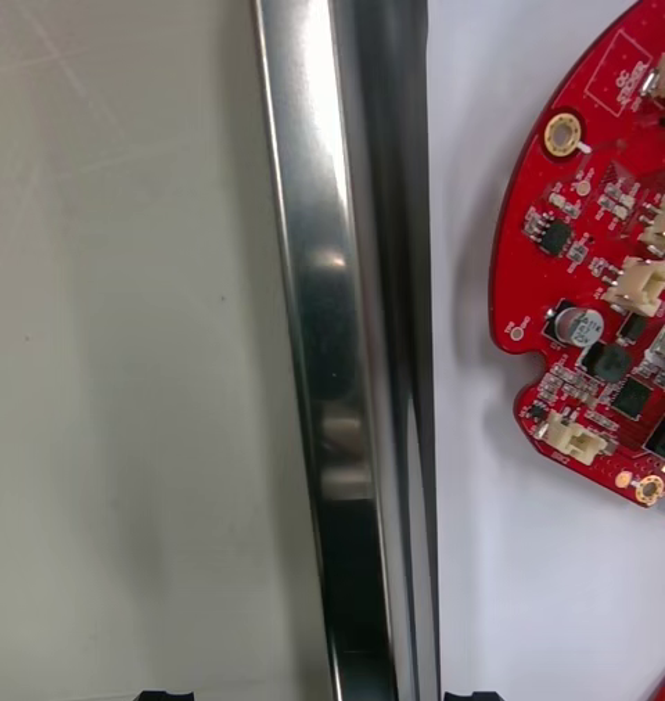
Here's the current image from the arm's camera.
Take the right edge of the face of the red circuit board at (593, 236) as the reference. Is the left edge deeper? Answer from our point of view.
Nope

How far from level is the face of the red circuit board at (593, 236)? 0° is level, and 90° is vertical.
10 deg

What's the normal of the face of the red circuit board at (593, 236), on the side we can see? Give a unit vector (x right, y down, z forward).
[0.17, 0.16, -0.97]

